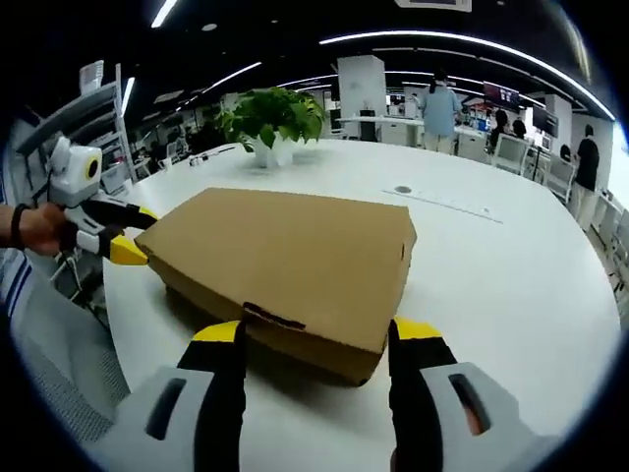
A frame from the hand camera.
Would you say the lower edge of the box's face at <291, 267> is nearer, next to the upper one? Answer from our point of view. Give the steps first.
Normal (right, down, forward): (-0.11, -0.80, -0.58)
Result: Yes.
